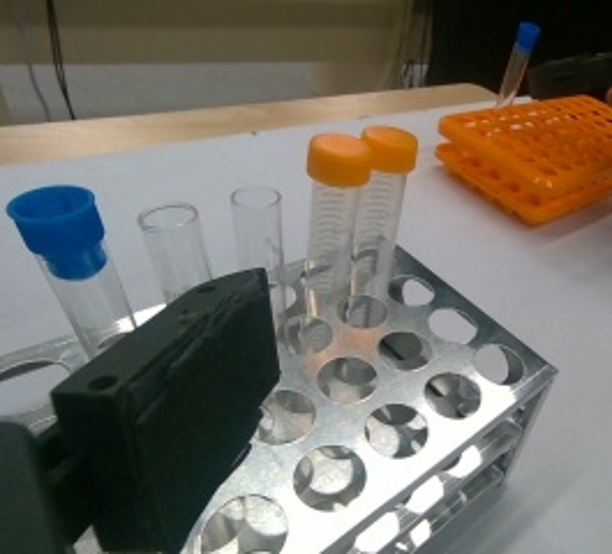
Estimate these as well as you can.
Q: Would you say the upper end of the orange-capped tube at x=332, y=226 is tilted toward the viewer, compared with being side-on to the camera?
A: yes
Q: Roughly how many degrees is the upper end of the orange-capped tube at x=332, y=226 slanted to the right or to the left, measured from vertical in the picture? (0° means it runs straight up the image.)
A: 5 degrees to the right
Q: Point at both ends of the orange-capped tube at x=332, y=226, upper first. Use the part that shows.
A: x=340, y=134 and x=324, y=315
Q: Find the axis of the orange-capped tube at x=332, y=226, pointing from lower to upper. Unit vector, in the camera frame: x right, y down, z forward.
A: (0.04, -0.79, -0.62)
